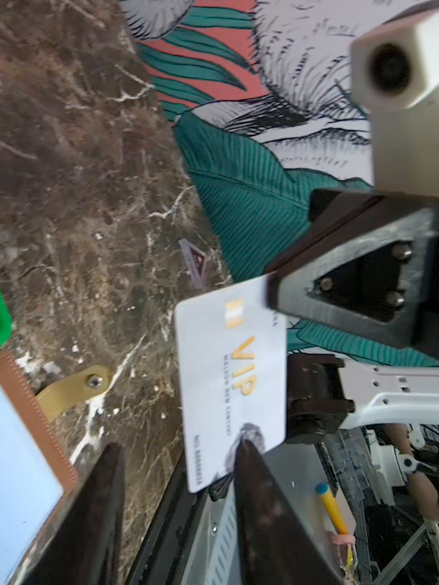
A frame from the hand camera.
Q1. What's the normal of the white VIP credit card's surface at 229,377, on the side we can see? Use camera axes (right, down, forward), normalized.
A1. x=0.54, y=0.30, z=-0.78

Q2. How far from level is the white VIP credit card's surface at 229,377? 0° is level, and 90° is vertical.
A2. 46 degrees.

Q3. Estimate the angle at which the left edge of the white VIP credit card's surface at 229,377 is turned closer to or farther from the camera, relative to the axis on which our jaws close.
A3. Closer to the camera by 25 degrees.

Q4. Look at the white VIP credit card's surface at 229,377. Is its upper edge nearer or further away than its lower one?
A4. Nearer.

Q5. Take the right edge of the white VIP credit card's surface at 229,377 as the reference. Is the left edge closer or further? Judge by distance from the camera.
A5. Closer.

